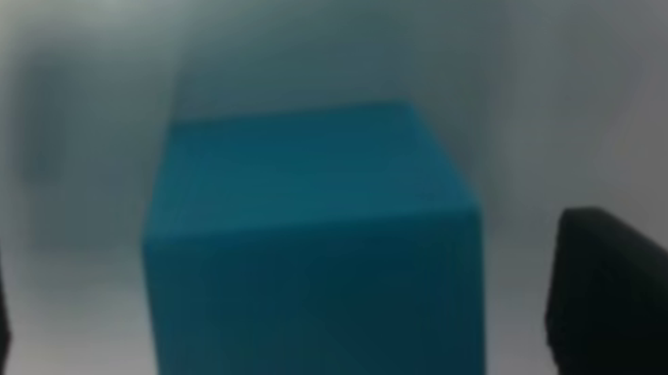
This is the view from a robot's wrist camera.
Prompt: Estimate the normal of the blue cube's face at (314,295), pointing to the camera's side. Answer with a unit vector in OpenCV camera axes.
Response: (0.16, 0.35, -0.92)

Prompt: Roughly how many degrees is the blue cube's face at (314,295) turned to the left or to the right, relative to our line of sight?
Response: Right by 8°

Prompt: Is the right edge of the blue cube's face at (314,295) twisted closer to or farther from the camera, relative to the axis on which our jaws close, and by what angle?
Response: Farther by 1°

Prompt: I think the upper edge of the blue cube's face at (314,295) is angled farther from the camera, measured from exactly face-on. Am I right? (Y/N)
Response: N

